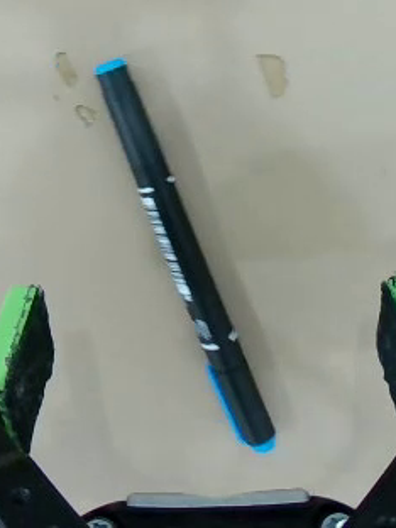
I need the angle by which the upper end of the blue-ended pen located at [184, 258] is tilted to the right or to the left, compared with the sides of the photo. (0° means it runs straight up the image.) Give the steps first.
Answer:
Ends: upper [108, 61]; lower [263, 452]
Result: To the left by 22 degrees.
